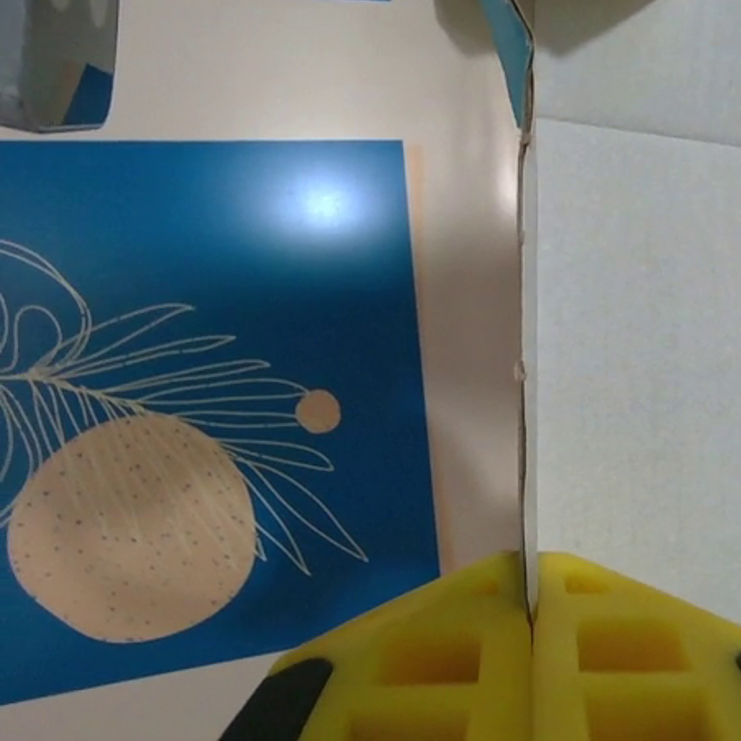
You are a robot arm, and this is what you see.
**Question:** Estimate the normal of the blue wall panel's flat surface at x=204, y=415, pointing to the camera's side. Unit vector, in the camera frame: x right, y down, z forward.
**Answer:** [0.01, -0.01, -1.00]

